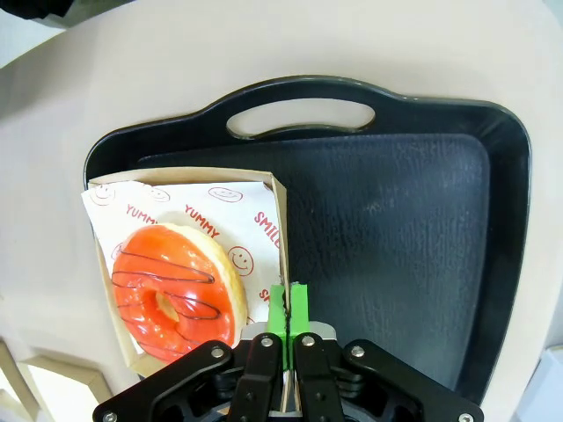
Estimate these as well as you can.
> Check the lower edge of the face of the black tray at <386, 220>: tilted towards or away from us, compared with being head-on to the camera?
away from us
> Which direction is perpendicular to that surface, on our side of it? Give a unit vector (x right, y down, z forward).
x=-0.09, y=0.23, z=-0.97
